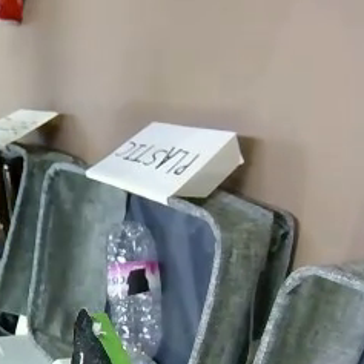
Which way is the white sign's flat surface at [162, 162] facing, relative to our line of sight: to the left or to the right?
left
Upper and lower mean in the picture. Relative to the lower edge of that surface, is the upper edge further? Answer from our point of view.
yep
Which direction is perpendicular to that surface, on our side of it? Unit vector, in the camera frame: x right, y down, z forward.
(-0.33, -0.81, -0.50)
